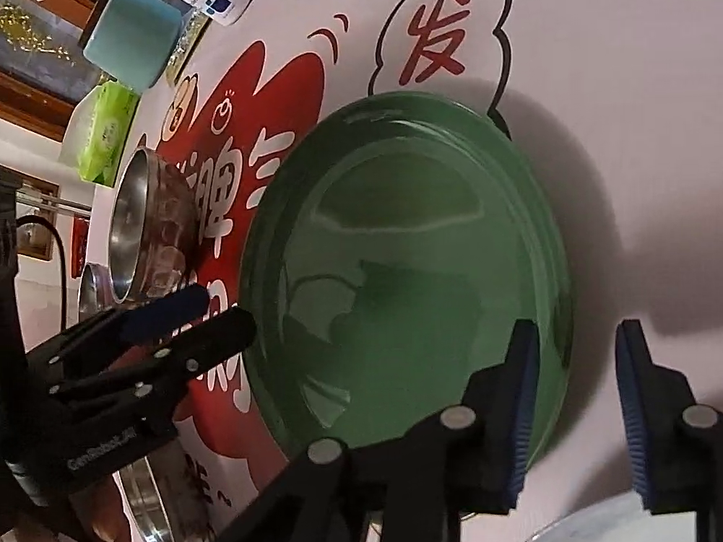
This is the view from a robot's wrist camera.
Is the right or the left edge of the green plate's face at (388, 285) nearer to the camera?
the right edge

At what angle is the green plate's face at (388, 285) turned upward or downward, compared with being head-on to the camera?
upward by 3 degrees

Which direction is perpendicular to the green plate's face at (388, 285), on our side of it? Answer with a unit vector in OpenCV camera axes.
(-0.69, -0.07, -0.72)

